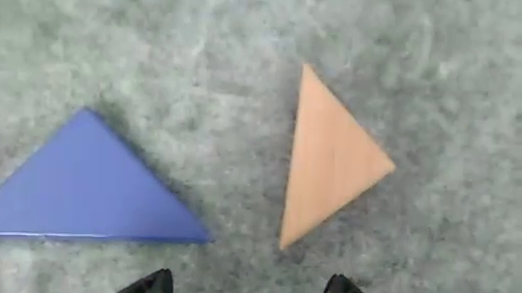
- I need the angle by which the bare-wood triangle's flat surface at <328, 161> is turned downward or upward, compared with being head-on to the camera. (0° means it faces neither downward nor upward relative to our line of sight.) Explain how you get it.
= Normal (right, down, forward): [0.01, -0.17, -0.99]
Result: 8 deg up
